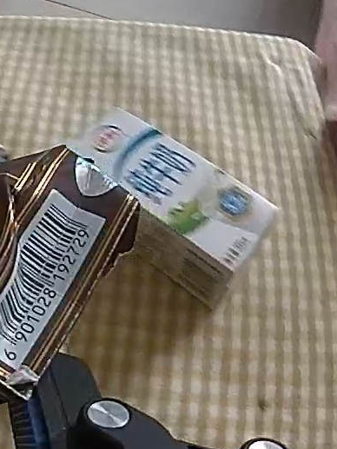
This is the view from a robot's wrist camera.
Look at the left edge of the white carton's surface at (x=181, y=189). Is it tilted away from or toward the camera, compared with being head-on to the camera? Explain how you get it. Normal (right, down, forward): x=0.17, y=-0.57, z=-0.80
Result: toward the camera
